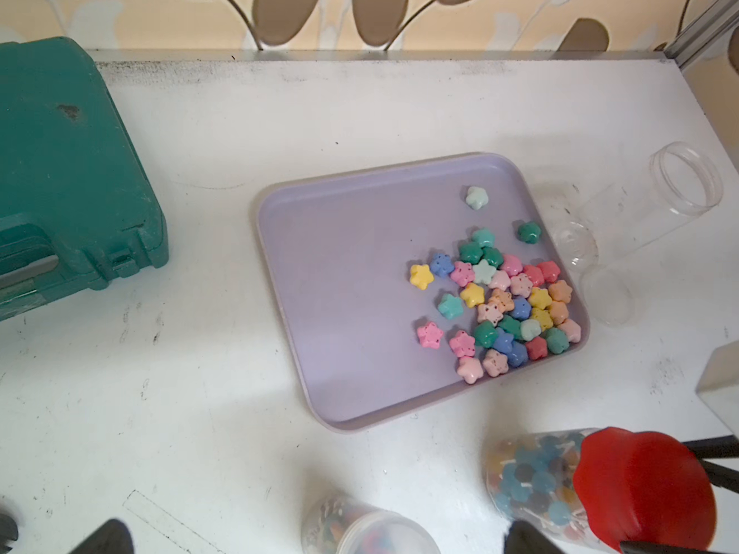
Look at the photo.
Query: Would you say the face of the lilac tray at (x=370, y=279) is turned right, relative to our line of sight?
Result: yes
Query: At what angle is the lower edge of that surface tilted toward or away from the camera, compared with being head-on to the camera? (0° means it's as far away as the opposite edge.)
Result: toward the camera by 25°
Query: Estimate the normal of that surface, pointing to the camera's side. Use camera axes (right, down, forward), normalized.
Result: (0.32, -0.41, -0.85)
